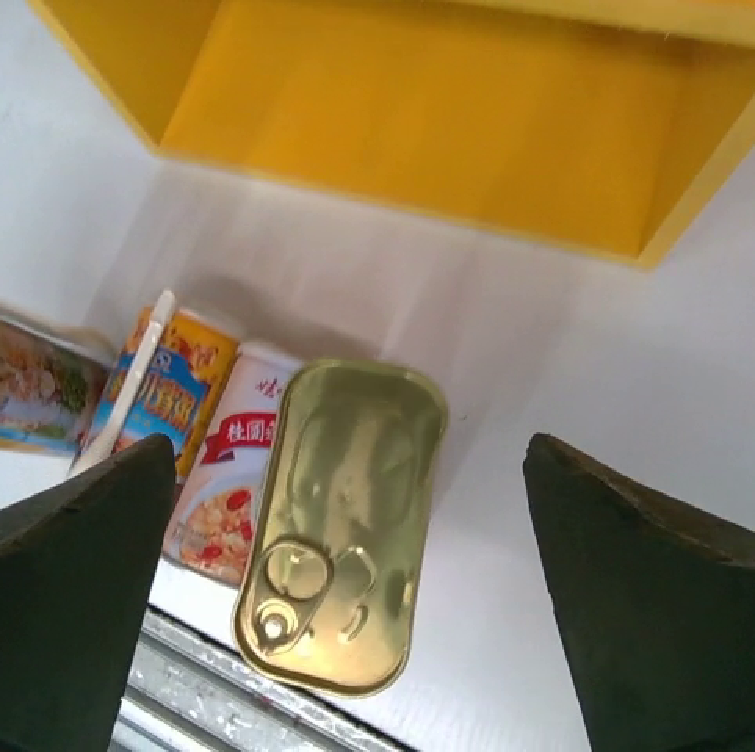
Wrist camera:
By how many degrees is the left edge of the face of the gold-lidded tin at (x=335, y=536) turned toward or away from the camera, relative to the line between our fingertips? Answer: Away by 10°
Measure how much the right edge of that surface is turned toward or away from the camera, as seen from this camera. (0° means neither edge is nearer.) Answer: Toward by 11°
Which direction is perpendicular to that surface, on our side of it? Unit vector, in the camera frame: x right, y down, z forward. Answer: [-0.12, -0.24, -0.96]
